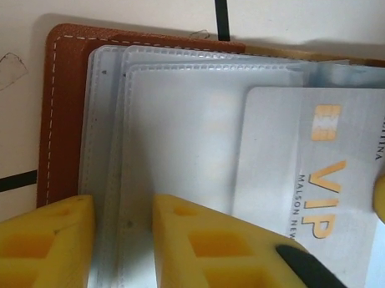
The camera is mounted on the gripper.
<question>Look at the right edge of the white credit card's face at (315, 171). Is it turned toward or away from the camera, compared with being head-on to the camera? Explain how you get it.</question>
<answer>Normal (right, down, forward): (0.37, 0.34, -0.87)
Result: away</answer>
